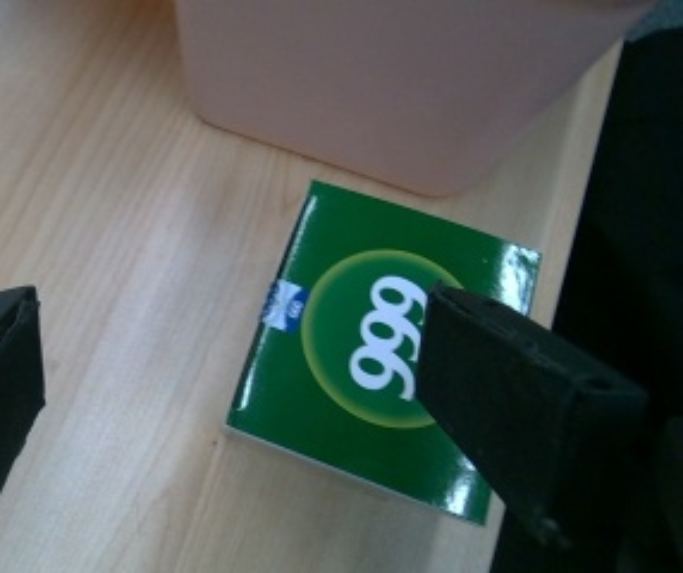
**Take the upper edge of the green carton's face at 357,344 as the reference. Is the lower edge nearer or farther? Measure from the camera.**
nearer

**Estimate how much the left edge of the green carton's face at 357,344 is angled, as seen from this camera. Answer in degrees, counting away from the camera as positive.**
-16

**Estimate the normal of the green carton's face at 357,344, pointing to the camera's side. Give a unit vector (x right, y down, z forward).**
[0.25, -0.30, -0.92]

